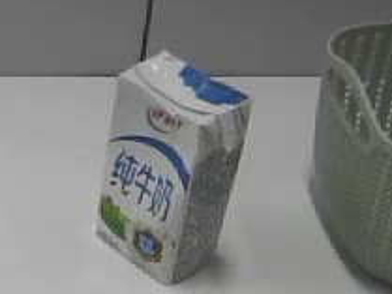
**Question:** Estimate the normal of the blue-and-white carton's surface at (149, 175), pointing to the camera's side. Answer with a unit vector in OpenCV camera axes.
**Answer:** [-0.70, 0.22, -0.68]

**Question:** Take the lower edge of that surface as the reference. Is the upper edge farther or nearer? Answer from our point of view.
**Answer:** nearer

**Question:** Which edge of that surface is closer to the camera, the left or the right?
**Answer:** right

